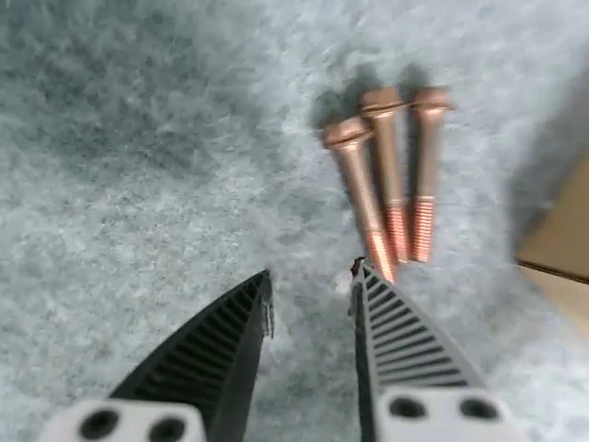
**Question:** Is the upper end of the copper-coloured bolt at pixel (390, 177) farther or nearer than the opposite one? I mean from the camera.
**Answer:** nearer

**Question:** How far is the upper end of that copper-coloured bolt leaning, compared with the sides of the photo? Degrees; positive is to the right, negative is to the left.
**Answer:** -7

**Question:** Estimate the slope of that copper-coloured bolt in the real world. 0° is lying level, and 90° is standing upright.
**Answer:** 6 degrees

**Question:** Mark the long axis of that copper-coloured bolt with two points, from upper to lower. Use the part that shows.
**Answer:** (379, 89) and (401, 262)

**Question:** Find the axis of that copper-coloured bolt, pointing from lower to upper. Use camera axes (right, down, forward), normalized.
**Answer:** [-0.19, -0.95, -0.27]

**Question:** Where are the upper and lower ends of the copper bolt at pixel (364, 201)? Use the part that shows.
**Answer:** (342, 121) and (387, 282)

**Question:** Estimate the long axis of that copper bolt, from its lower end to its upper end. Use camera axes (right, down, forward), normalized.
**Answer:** [-0.31, -0.90, -0.30]

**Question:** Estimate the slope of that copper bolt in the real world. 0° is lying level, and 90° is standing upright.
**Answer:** 6 degrees

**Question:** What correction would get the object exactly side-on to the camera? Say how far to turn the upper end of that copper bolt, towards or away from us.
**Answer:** turn it away from us by 19 degrees

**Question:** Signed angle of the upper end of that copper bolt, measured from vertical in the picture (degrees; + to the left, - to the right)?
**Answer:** 16

